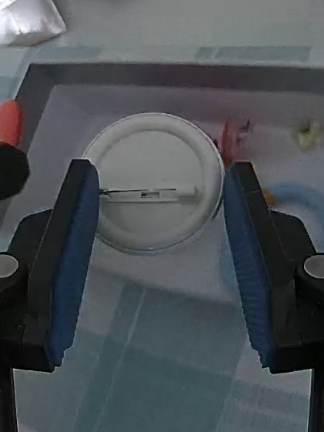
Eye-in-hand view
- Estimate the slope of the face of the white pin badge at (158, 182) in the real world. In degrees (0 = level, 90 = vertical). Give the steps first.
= Normal (right, down, forward): (-0.10, -0.17, -0.98)
Up: (-0.41, -0.27, -0.87)
Result: 20°
